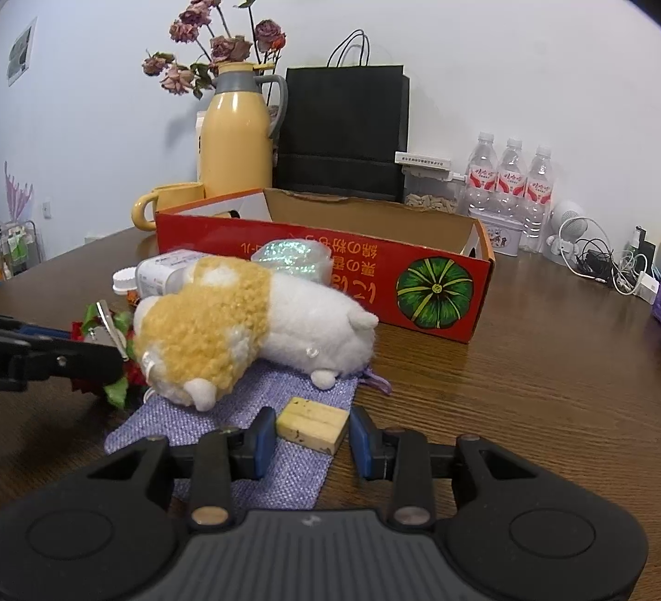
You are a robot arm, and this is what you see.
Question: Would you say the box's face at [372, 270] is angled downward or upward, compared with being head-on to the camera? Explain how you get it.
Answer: Normal (right, down, forward): [-0.35, 0.40, -0.85]
Result: down

